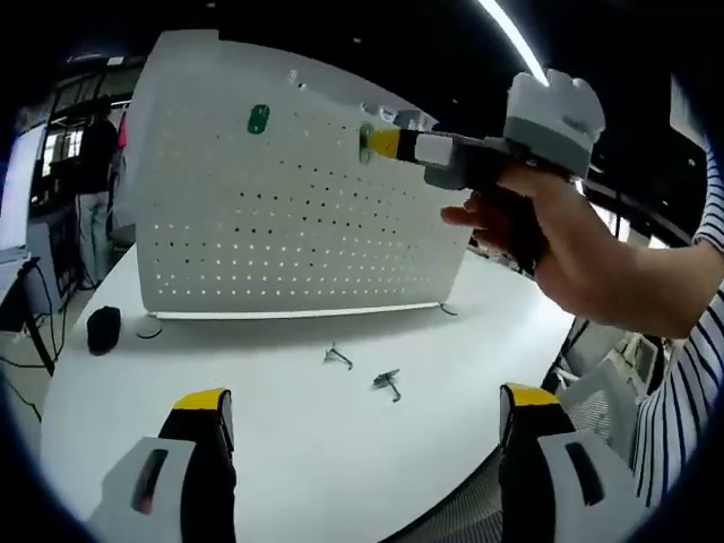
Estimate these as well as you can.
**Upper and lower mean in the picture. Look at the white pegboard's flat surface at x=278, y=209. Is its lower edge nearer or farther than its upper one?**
Farther.

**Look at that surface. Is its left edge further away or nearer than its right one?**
Nearer.

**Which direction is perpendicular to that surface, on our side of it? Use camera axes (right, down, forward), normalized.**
(0.49, 0.41, -0.77)

